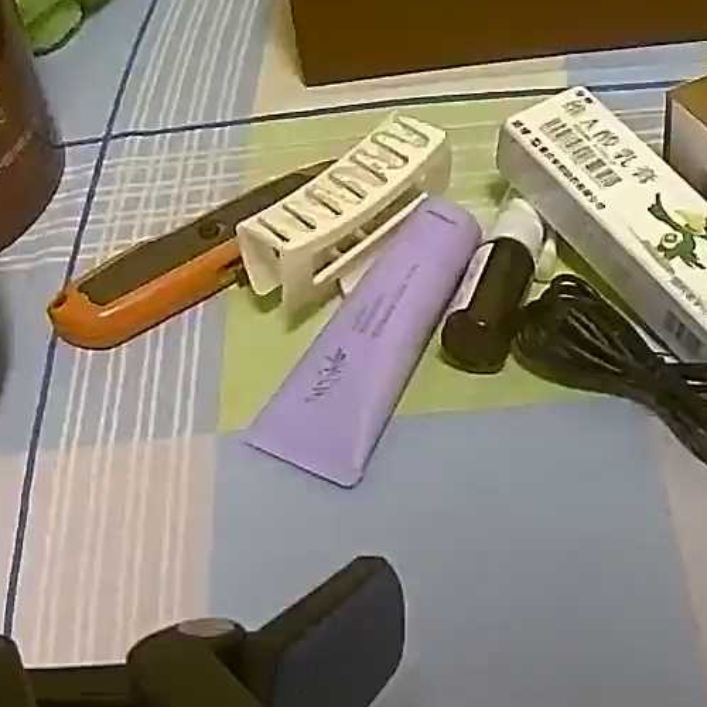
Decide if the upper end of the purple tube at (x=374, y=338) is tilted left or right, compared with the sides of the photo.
Right
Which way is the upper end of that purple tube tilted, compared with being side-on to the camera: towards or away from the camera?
Away
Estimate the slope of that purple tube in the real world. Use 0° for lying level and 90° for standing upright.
12°
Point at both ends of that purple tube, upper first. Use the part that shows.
(x=454, y=203) and (x=297, y=475)
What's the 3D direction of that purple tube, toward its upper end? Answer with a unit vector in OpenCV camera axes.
x=0.49, y=-0.82, z=0.30
